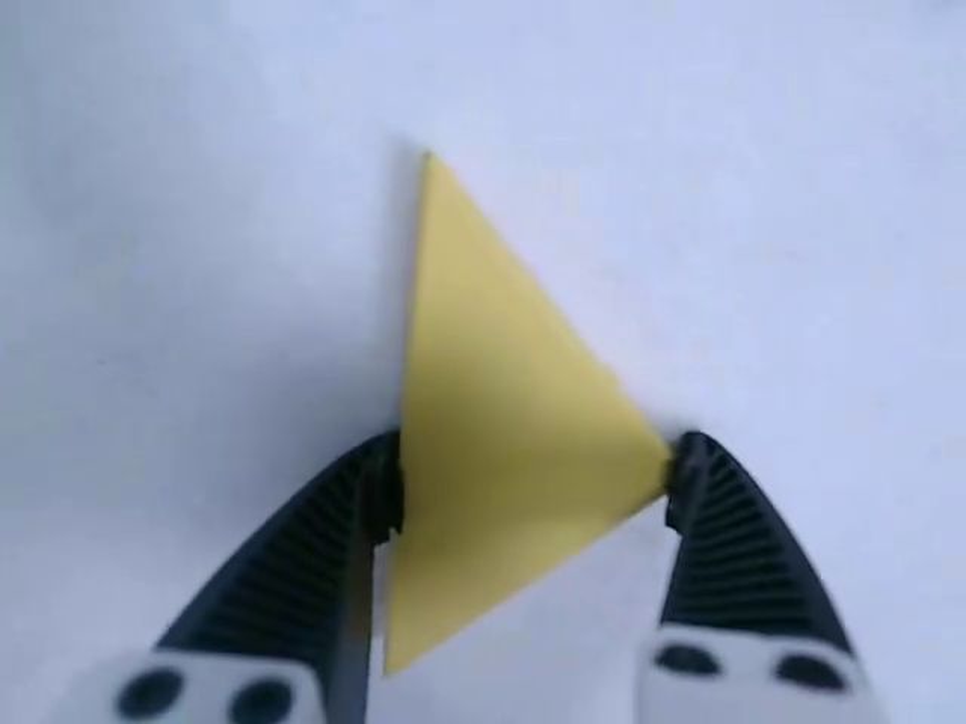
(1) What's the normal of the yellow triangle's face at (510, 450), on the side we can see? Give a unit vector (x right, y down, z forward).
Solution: [0.05, 0.39, -0.92]
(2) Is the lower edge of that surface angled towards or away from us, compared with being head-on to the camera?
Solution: Away.
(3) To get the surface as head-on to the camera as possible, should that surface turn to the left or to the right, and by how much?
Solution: Turn it 6 degrees left.
